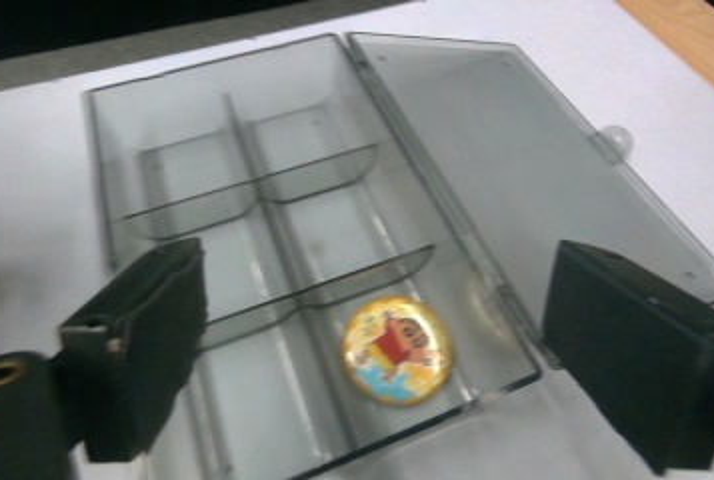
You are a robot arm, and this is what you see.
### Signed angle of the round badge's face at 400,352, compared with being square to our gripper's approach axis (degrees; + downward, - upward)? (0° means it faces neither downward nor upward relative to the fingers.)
-45

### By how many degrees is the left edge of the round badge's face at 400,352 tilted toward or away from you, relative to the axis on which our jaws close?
2 degrees away from me

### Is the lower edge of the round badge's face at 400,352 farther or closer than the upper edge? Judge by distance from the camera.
closer

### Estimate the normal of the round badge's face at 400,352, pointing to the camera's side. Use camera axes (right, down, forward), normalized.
[0.02, -0.46, -0.89]

